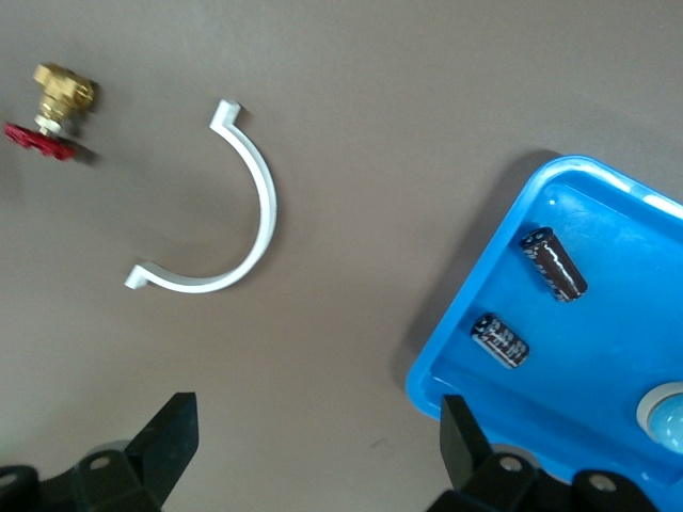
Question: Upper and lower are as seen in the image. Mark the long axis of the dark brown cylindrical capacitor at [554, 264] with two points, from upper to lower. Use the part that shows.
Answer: [532, 231] and [576, 298]

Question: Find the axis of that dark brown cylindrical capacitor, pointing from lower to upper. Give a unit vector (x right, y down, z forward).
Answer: (-0.61, -0.78, -0.14)

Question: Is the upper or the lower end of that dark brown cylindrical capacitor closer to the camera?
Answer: The upper end.

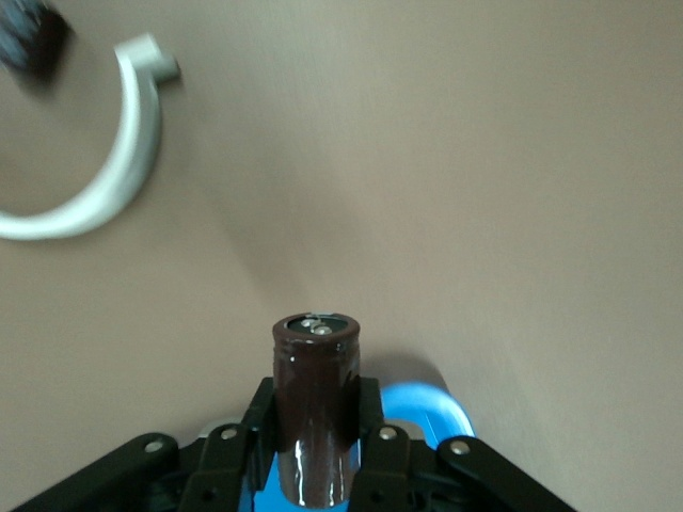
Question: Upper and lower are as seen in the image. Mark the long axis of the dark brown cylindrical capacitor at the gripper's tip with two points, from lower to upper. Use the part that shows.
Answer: [319, 508] and [317, 313]

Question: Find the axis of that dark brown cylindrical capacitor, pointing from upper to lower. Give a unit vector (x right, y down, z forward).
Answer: (0.00, 0.99, 0.15)

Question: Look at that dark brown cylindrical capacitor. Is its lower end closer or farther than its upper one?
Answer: Farther.

